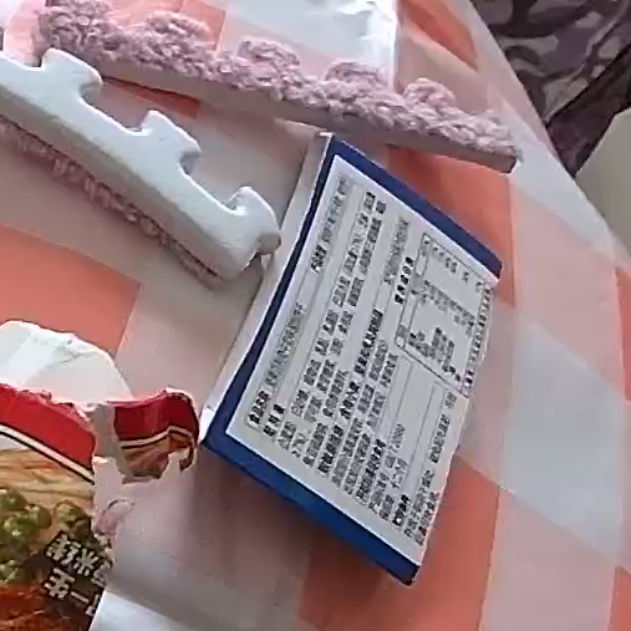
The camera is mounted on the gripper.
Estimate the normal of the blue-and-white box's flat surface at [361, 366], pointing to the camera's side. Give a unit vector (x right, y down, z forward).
[0.48, -0.38, -0.79]
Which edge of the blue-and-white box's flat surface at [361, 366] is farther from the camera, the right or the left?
Right.
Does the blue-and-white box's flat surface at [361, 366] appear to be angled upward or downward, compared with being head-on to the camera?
Up.
